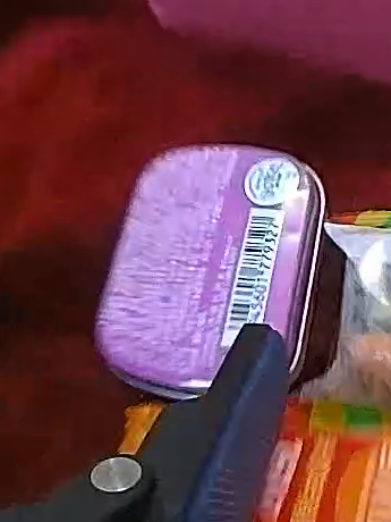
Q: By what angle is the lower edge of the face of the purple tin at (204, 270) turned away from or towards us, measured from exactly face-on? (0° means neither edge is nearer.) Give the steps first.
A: Normal (right, down, forward): x=-0.38, y=-0.41, z=-0.83
Result: 25° towards us
